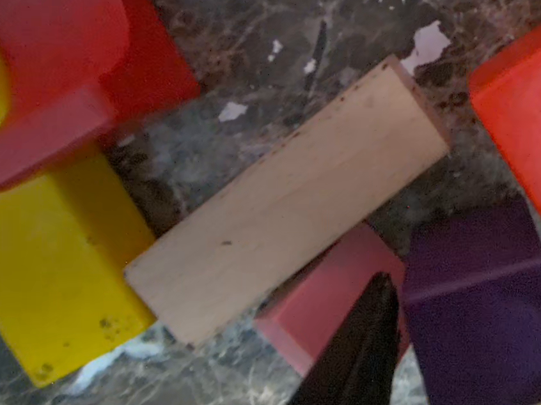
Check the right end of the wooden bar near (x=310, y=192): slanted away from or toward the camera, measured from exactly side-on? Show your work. Ends: right (x=425, y=99); left (x=152, y=318)
Axis, left to right (right, down, forward): (0.68, -0.52, -0.52)
Result: Toward.
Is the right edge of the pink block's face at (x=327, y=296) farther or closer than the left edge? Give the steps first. Normal (right, down, forward): (0.19, -0.01, -0.98)
Result: Farther.
